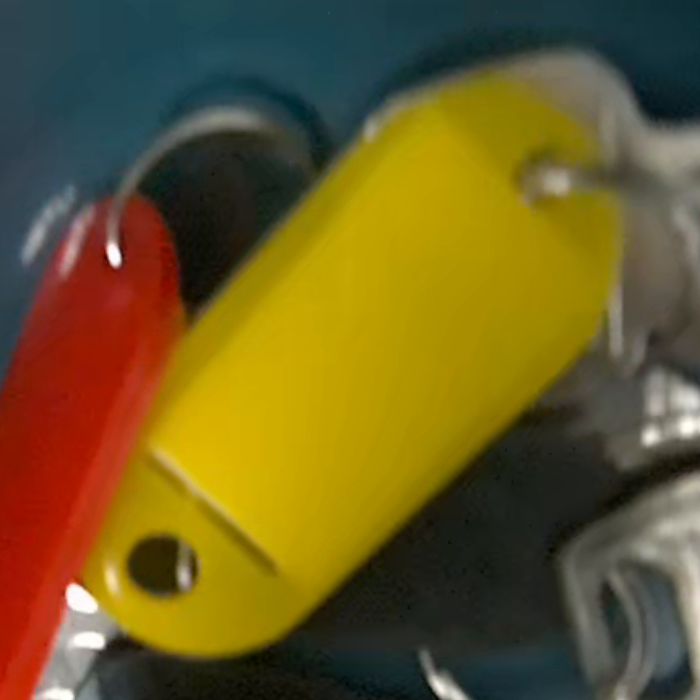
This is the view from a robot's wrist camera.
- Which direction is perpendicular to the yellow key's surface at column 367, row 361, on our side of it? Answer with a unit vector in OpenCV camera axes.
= [0.03, 0.29, -0.96]
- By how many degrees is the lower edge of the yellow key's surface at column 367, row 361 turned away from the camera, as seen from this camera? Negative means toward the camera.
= 17
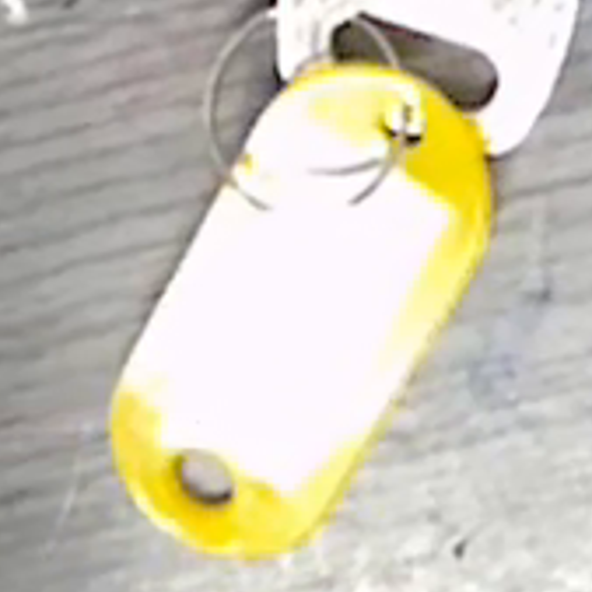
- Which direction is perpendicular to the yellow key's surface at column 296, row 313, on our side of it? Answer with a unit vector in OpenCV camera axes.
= [-0.28, 0.44, -0.85]
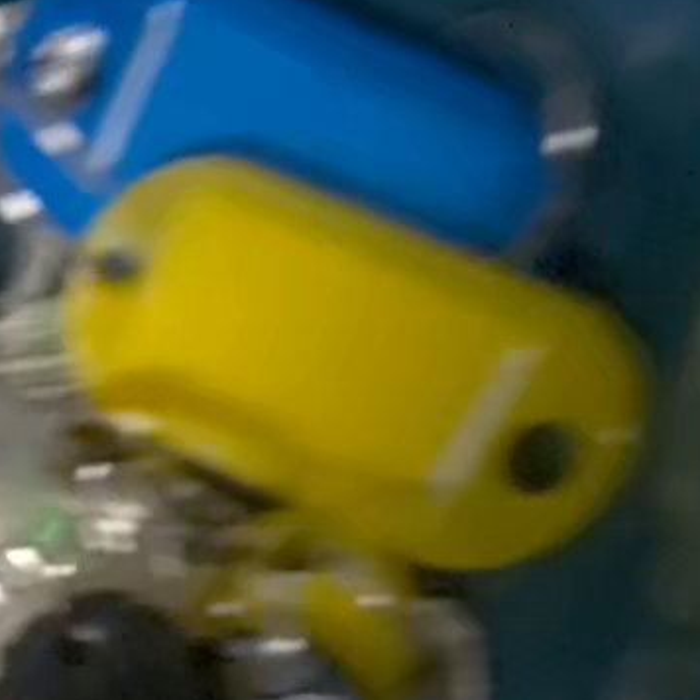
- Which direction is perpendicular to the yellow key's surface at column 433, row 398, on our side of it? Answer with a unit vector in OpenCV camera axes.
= [0.02, 0.15, -0.99]
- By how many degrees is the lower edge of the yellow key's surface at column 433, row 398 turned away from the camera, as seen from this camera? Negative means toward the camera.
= 10
